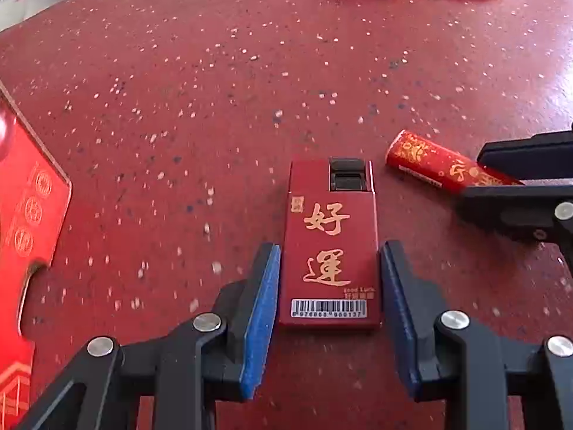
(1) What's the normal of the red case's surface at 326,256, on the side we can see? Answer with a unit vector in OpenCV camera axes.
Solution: x=-0.13, y=-0.53, z=-0.84
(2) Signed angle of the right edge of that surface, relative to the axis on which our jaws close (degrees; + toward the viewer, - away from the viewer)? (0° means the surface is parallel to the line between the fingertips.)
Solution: 3
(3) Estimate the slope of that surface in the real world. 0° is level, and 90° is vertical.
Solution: 2°
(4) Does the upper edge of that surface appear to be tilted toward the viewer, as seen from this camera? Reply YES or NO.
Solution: NO
